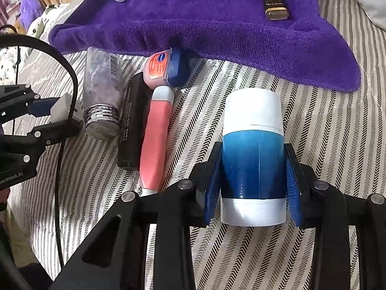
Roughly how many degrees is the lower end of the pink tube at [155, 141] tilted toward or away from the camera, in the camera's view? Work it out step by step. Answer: Ends: lower [150, 196]; upper [165, 85]
Axis, upper to lower (right, down, forward): x=-0.09, y=0.97, z=-0.22
Result: 13° toward
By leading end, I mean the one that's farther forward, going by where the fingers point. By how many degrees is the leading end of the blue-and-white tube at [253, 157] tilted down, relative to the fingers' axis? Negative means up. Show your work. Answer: Ends: upper [250, 88]; lower [256, 226]
Axis, lower to upper (right, down, forward): x=0.05, y=-0.98, z=0.18
Fingers: x=0.28, y=-0.47, z=0.83
Result: -51
